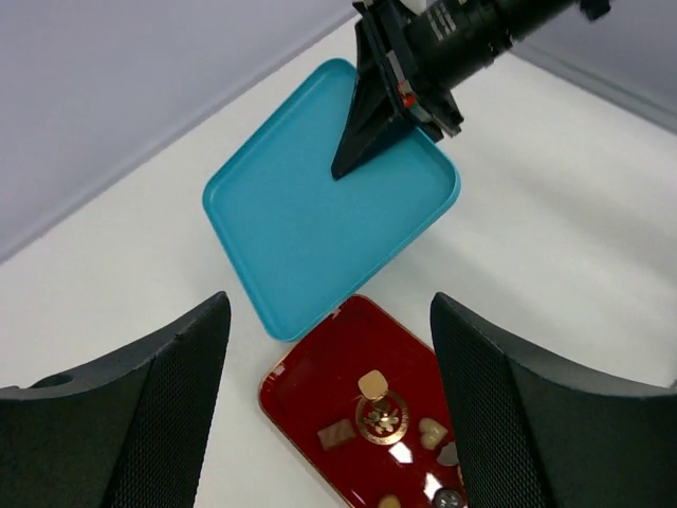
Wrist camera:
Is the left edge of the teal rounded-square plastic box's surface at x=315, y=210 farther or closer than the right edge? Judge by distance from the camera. Farther
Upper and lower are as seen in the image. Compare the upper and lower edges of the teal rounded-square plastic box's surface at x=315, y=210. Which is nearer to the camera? Lower
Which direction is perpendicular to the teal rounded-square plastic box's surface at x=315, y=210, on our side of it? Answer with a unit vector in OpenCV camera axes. [-0.48, -0.24, -0.84]
